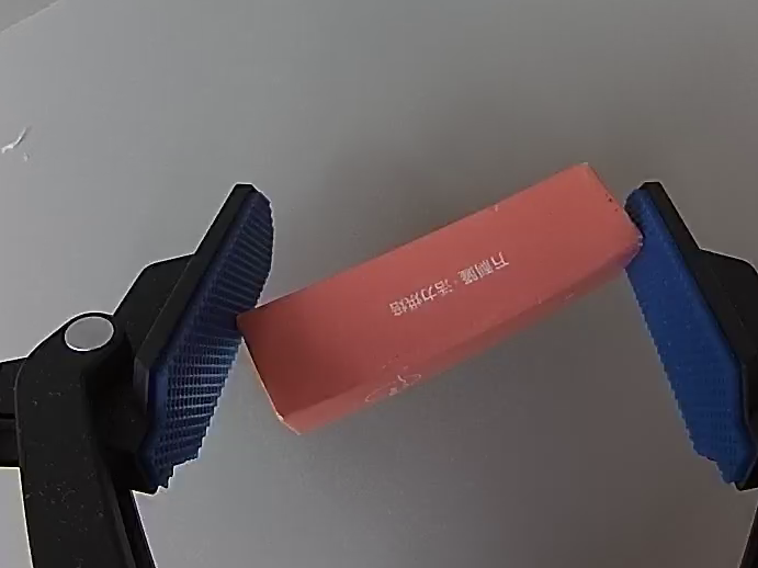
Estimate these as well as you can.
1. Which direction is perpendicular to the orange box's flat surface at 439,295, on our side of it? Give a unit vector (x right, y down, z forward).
[0.00, -0.25, -0.97]
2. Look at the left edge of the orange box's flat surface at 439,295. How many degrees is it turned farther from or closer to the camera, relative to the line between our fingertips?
Closer to the camera by 5 degrees
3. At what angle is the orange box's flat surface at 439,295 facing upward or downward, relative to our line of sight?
Upward by 13 degrees
